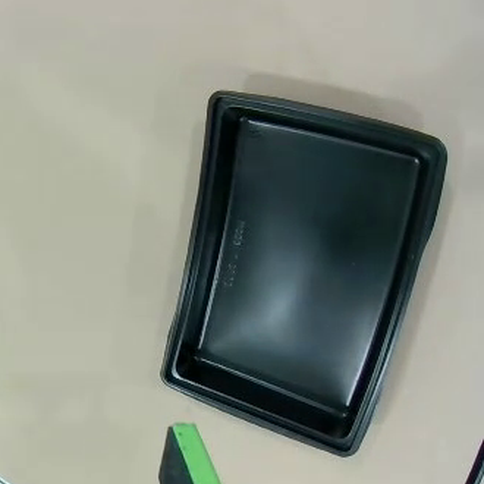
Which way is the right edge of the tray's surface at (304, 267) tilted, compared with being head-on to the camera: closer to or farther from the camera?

closer to the camera

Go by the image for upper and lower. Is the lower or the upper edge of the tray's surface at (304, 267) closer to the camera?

the upper edge

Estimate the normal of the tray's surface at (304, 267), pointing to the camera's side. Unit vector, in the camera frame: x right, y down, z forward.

(-0.28, 0.15, -0.95)

